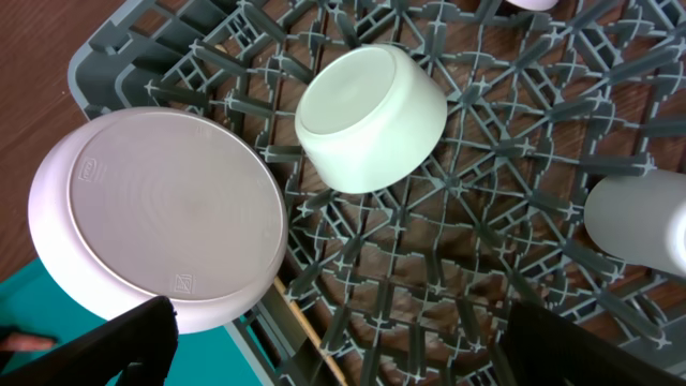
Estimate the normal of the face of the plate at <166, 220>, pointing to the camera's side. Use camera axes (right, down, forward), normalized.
(0.66, -0.46, -0.60)

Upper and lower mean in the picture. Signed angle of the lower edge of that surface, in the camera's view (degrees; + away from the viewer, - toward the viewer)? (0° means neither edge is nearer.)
-25

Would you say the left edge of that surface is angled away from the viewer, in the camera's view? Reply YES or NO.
NO

